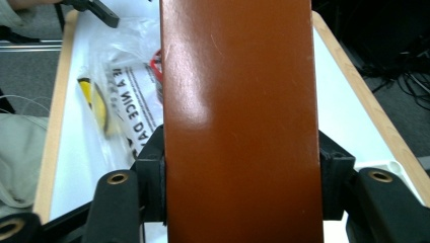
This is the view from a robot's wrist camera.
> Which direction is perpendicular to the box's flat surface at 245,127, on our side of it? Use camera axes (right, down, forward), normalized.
(0.00, -0.01, -1.00)
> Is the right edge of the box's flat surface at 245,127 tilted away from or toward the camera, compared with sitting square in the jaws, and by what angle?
1 degree toward the camera
